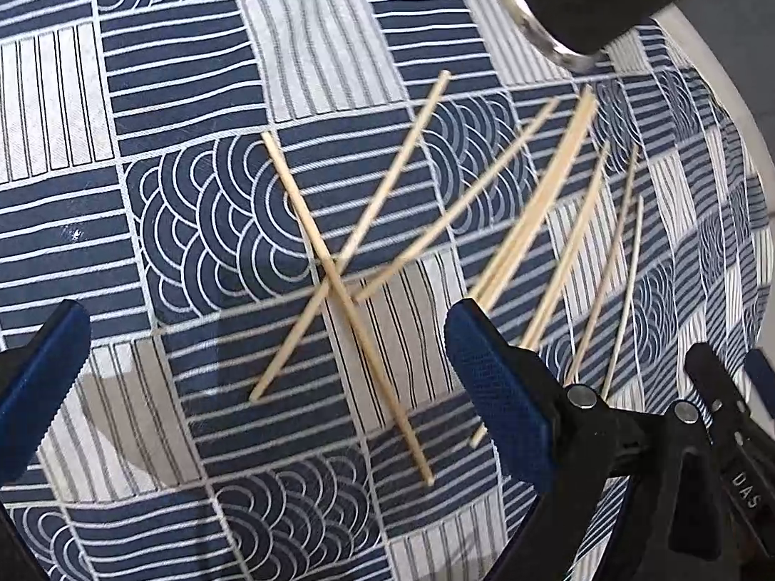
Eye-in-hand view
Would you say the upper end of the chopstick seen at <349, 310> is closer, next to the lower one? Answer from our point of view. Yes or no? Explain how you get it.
Ends: upper <263, 132>; lower <431, 486>
Axis, lower to upper (right, down, forward): (-0.41, -0.88, -0.24)
Result: Yes

